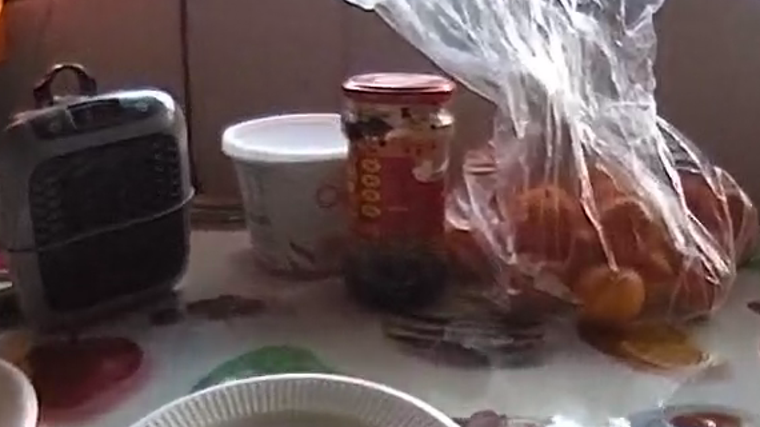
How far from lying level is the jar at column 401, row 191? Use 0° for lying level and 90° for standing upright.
89°
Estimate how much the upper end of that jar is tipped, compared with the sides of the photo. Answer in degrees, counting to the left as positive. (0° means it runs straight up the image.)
-1
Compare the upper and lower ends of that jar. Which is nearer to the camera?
upper
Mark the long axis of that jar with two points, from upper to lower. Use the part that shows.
column 403, row 72 and column 399, row 310
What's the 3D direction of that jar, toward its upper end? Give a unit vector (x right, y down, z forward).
[0.00, -0.94, -0.34]
